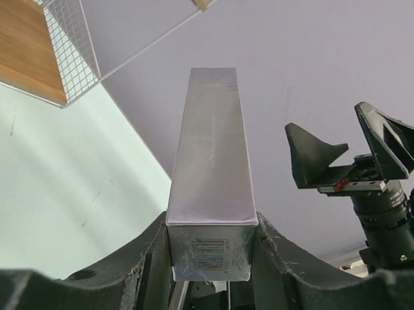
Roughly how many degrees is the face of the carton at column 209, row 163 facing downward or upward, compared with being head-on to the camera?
52 deg up

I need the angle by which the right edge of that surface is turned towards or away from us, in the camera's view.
1 deg towards

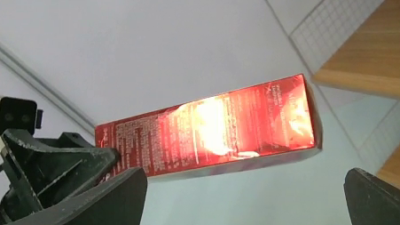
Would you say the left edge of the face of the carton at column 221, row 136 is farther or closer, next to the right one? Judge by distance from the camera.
farther

